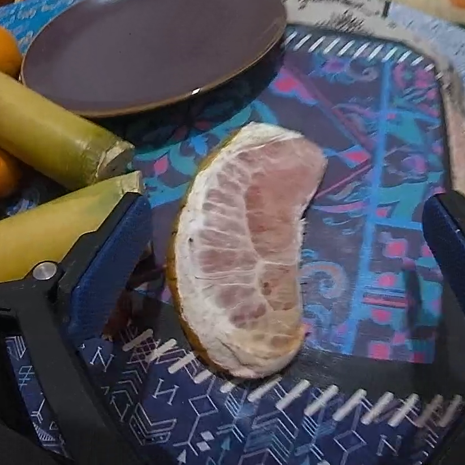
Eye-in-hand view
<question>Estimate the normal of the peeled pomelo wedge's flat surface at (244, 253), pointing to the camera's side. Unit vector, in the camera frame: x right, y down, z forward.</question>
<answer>[0.24, -0.37, -0.90]</answer>
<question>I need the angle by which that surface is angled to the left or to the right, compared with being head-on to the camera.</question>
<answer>right by 16°</answer>
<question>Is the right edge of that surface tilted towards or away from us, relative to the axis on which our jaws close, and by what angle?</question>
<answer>away by 21°</answer>
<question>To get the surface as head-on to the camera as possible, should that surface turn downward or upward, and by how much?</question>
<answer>turn it down by 19°</answer>
